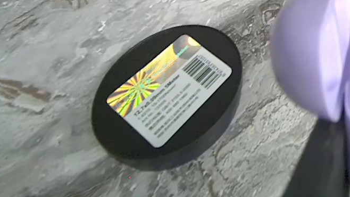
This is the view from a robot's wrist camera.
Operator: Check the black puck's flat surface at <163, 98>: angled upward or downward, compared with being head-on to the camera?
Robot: up
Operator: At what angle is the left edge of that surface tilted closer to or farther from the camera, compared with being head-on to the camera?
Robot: 15 degrees farther
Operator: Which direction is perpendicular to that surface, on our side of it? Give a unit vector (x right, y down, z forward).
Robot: [-0.21, -0.49, -0.85]
